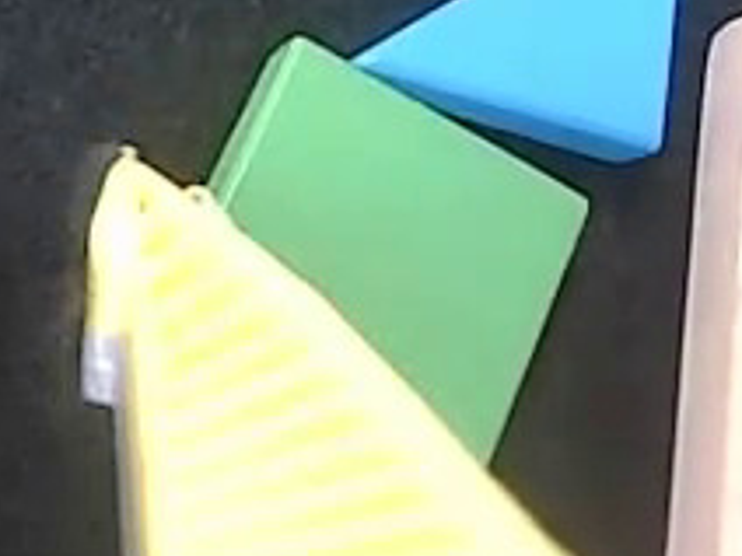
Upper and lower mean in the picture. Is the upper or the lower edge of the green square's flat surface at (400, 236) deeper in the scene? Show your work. Normal (right, down, forward): [0.40, -0.12, -0.91]
Result: Upper.
